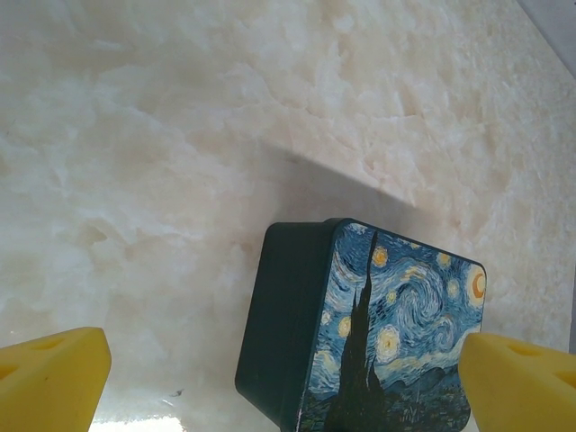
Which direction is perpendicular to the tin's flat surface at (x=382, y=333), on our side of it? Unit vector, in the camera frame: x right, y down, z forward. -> x=0.57, y=-0.02, z=-0.82
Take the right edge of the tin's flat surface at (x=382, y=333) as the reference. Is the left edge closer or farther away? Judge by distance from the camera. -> Closer.
